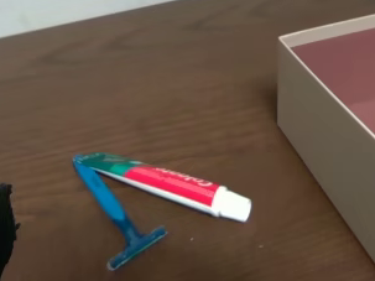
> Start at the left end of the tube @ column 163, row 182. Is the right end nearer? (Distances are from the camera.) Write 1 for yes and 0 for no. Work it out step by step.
Ends: right column 250, row 211; left column 77, row 153
Axis, left to right (right, down, forward): (0.87, 0.24, -0.43)
Result: 1
